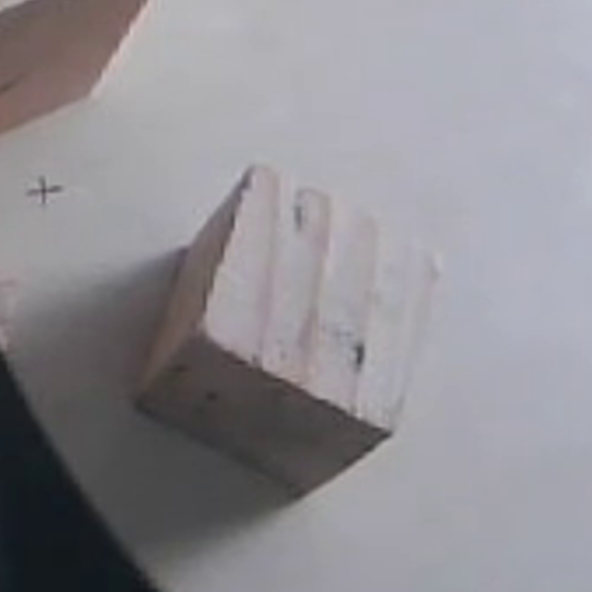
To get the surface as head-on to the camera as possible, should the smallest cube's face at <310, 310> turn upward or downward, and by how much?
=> turn it 25° downward
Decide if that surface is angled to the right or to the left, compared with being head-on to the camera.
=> to the right
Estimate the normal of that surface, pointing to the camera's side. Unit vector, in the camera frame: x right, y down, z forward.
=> x=0.39, y=-0.40, z=-0.83
